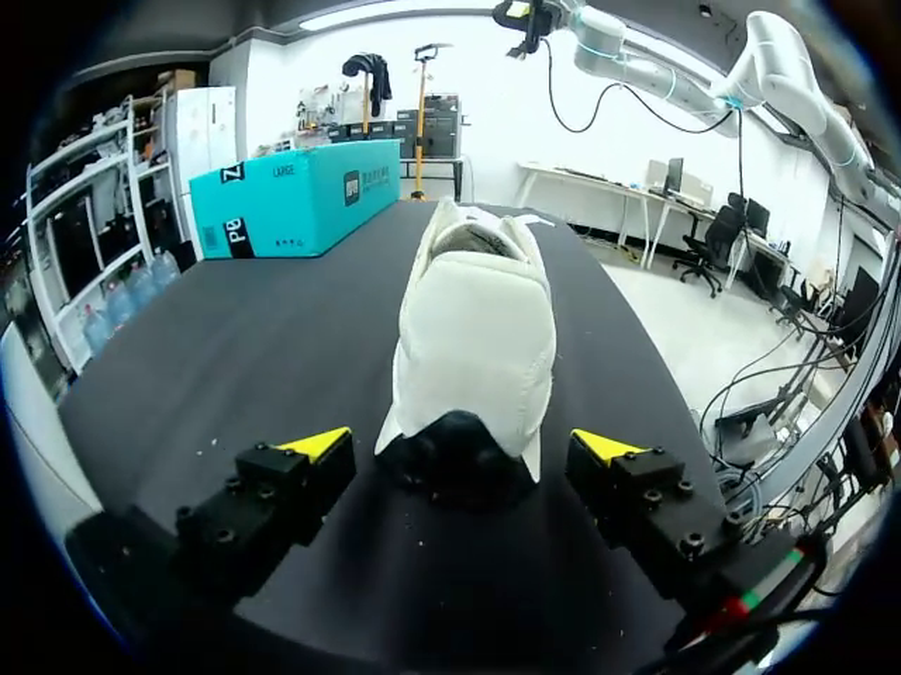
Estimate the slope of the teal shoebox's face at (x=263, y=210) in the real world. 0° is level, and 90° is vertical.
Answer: 89 degrees.
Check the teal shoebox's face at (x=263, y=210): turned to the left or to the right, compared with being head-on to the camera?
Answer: Left.
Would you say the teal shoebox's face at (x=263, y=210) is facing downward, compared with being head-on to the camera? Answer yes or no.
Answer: Yes.
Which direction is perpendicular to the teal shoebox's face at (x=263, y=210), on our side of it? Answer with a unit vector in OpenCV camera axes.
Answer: (-0.12, 0.63, -0.77)
